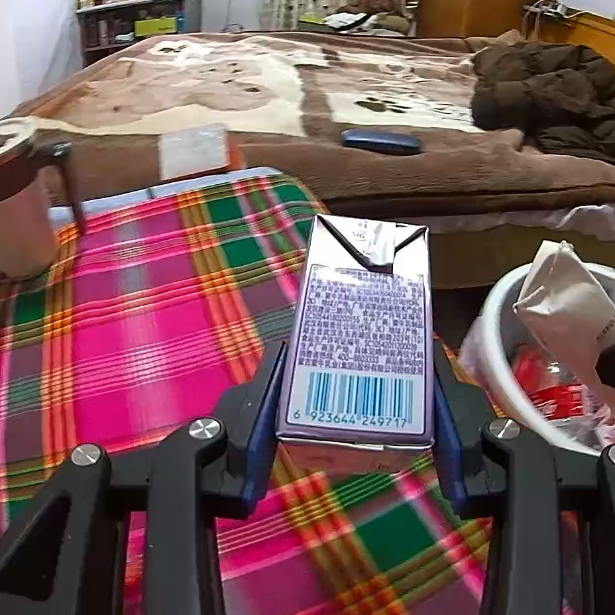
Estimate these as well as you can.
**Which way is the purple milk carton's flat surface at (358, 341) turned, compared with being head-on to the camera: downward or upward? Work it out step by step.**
Normal (right, down, forward): (-0.01, -0.50, -0.86)
Result: up

